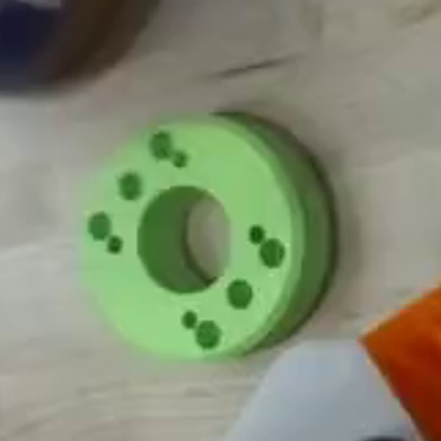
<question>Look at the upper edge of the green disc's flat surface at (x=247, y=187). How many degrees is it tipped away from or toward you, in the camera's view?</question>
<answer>0 degrees.</answer>
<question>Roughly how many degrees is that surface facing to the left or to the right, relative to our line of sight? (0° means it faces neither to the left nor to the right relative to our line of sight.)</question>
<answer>39 degrees left.</answer>
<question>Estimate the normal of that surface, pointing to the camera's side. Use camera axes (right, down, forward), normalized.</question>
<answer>(-0.65, 0.02, -0.76)</answer>
